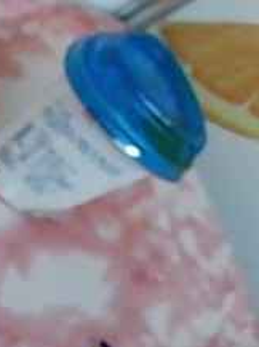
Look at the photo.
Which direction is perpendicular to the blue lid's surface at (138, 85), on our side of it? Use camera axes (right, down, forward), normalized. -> x=0.60, y=-0.44, z=-0.67
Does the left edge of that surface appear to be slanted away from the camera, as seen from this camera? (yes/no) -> No.
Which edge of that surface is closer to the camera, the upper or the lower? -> Lower.
